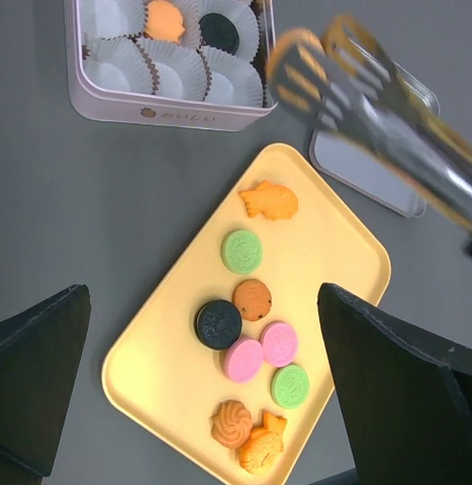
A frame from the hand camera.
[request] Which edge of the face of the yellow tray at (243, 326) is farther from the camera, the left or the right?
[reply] the right edge
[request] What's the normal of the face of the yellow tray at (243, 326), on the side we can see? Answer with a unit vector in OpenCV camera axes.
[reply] [0.50, -0.09, -0.86]
